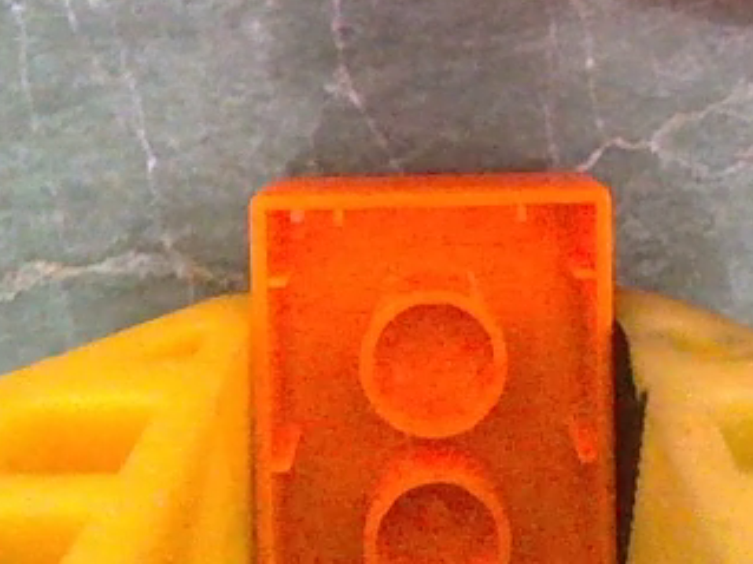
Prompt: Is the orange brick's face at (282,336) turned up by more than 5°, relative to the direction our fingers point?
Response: yes

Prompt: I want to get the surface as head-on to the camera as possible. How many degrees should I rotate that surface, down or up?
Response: turn it 16° up

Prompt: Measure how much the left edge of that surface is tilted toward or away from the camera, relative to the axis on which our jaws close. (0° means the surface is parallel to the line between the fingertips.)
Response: 2° toward

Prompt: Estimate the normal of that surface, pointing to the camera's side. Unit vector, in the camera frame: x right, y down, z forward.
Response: [-0.06, 0.23, -0.97]

